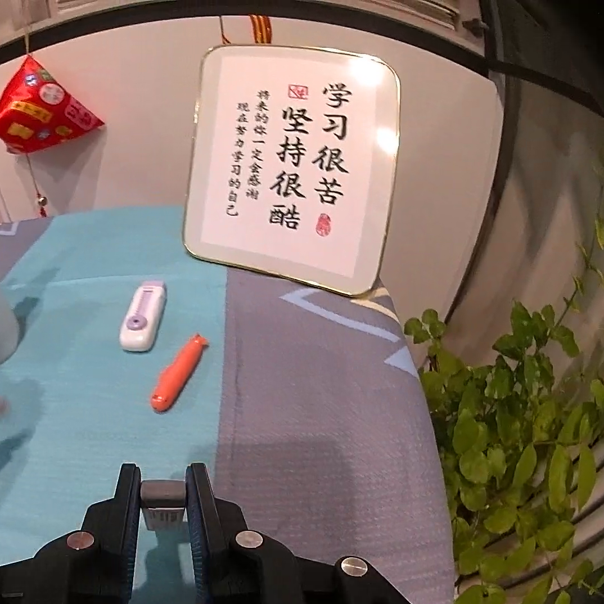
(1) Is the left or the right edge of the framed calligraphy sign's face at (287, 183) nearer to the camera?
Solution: the right edge
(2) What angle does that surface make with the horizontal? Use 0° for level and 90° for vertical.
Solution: 65 degrees
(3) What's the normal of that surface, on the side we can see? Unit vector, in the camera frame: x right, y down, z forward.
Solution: x=-0.13, y=0.16, z=-0.98
